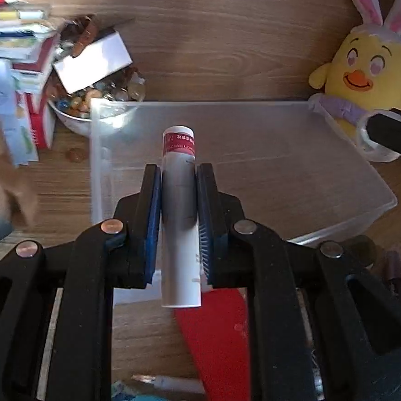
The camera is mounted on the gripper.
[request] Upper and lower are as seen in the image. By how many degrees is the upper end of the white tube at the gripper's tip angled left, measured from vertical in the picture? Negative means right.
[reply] 2
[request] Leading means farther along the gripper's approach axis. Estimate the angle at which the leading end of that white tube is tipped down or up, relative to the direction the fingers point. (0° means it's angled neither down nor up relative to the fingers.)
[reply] up by 40 deg
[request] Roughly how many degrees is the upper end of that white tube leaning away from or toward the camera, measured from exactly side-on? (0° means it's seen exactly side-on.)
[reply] away by 13 deg
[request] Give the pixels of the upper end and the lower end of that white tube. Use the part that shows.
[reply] <177, 126> and <182, 308>
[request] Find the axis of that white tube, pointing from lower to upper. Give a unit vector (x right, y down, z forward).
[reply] (-0.06, -0.97, 0.26)
